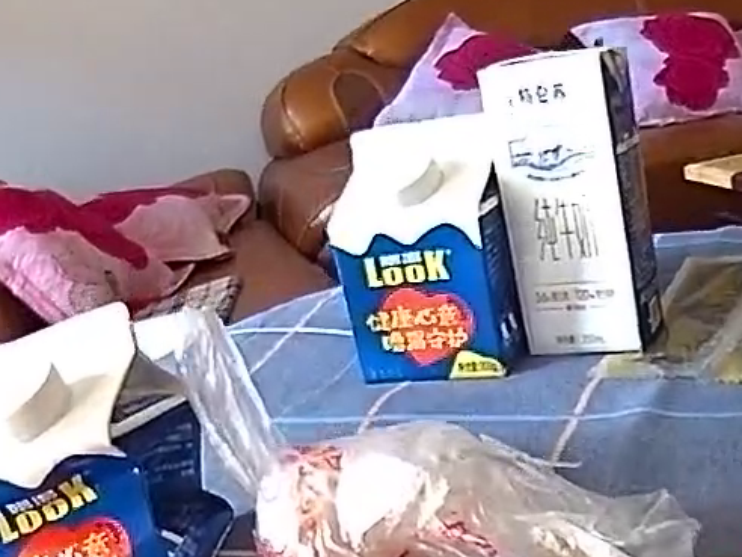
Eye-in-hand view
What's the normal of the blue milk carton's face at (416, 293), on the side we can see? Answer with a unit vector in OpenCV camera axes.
[-0.43, 0.31, -0.85]
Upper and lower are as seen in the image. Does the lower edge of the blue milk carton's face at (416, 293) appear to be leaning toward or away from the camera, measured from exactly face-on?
away from the camera
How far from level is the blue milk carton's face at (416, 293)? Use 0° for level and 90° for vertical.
89 degrees
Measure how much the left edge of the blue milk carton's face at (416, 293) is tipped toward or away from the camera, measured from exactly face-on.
24 degrees away from the camera
